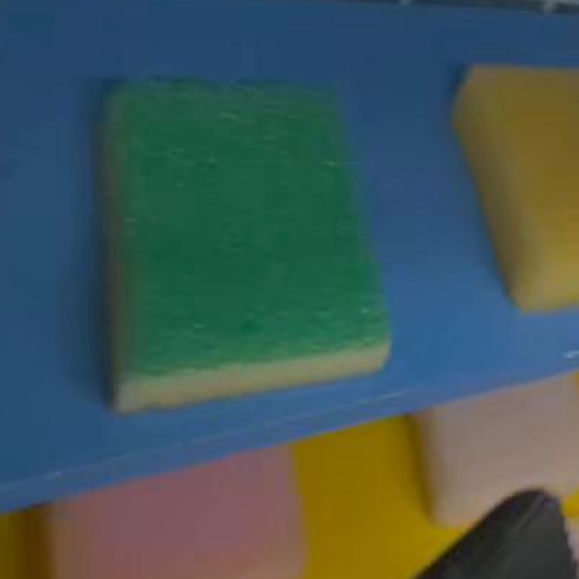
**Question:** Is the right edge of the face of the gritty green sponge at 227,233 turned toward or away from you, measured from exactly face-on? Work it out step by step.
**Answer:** Normal (right, down, forward): (0.18, -0.59, -0.78)
Result: away

